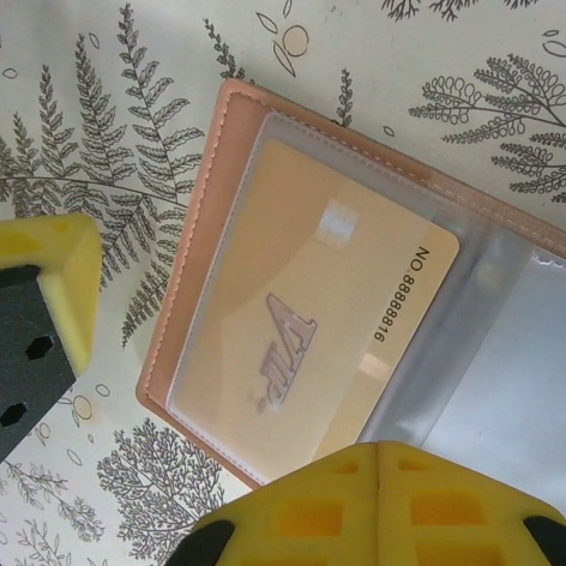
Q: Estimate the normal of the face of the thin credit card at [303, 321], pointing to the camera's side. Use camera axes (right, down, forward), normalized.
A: [-0.54, 0.14, -0.83]
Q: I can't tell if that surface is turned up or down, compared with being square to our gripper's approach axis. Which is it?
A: up
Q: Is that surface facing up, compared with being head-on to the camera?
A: nope
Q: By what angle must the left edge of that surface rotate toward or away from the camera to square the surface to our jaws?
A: turn it 22° toward the camera
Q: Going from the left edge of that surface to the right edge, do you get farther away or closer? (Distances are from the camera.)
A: closer
